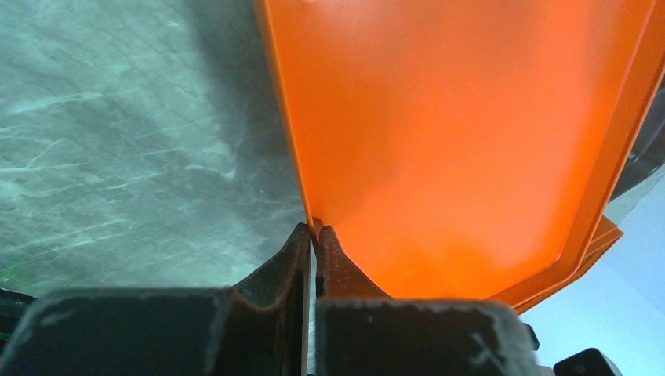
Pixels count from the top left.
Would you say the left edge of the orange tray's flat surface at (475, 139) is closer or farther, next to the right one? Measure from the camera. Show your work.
Normal (right, down, forward): x=0.34, y=0.55, z=-0.77
Result: Closer.
